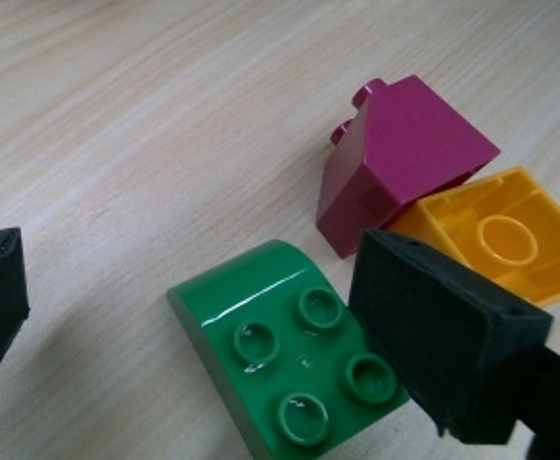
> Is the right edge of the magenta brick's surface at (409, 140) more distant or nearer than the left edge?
More distant
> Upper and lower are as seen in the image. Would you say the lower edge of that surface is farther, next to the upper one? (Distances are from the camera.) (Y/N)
N
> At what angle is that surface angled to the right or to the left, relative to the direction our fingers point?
2 degrees to the left
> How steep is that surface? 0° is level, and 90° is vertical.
2 degrees
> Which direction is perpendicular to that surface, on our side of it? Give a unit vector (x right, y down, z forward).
x=0.24, y=-0.42, z=-0.87
